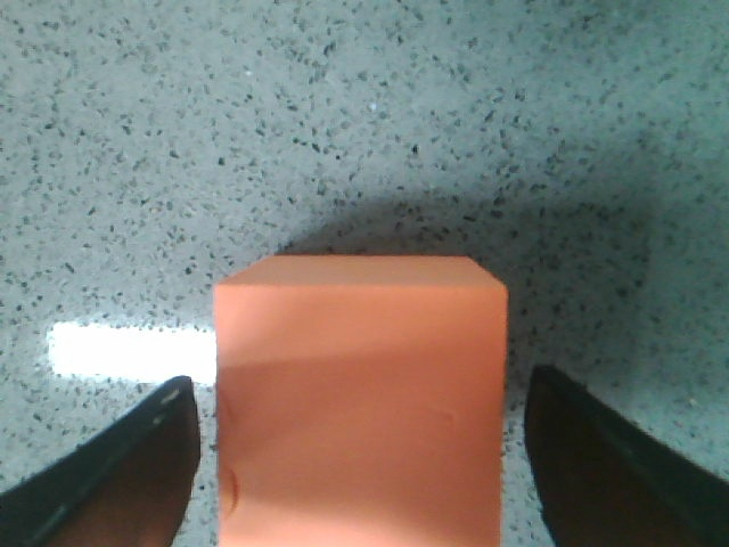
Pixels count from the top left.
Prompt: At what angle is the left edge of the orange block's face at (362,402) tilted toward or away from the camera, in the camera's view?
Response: Away by 3 degrees

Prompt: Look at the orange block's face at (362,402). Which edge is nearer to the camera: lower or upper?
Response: Upper

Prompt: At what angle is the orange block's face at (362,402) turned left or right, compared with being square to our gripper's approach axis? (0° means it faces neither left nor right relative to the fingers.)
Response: Left by 2 degrees

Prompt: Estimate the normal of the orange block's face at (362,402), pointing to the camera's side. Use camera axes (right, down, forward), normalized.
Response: [-0.04, 0.10, -0.99]

